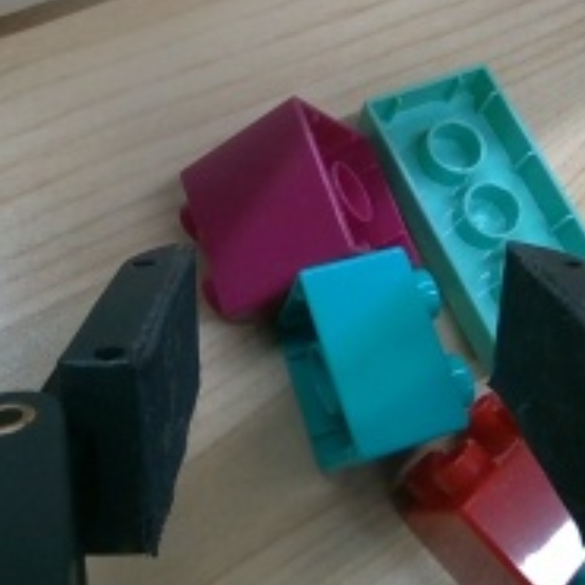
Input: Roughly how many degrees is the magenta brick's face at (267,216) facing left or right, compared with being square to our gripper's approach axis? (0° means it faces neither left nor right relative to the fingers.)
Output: 35 deg left
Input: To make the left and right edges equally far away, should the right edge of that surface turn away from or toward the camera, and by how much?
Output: turn it 34 deg away from the camera
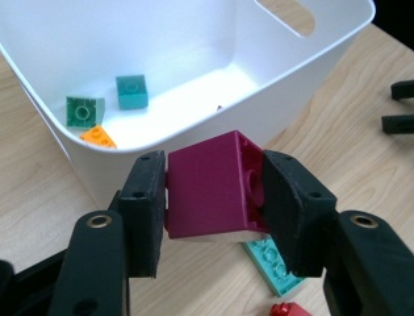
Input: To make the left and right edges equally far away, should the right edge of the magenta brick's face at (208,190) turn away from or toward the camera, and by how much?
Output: turn it 28 deg away from the camera
